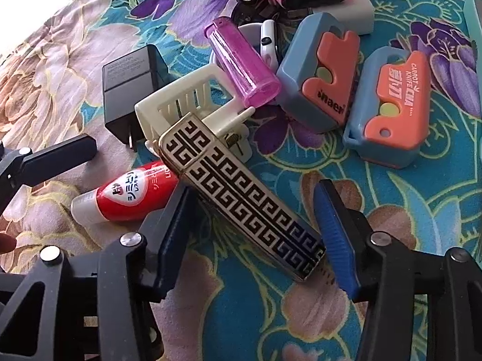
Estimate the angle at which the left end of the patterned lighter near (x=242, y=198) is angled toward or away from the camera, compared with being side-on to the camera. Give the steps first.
Ends: left (x=171, y=126); right (x=317, y=266)
Axis, right to left (right, down, forward): (-0.71, -0.70, -0.04)
Result: toward the camera by 6°
